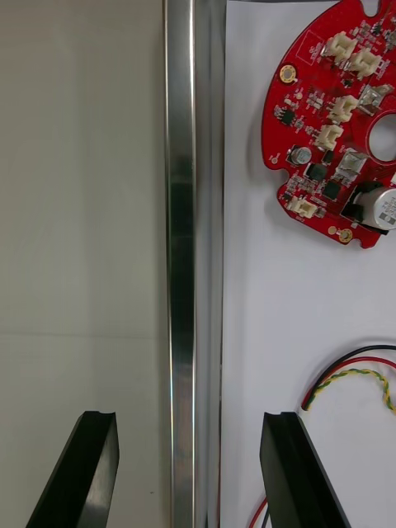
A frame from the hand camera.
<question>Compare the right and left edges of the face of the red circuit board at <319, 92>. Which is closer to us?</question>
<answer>Left.</answer>
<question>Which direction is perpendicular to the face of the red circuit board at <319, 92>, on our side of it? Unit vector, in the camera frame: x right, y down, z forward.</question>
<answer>[0.10, 0.28, -0.95]</answer>
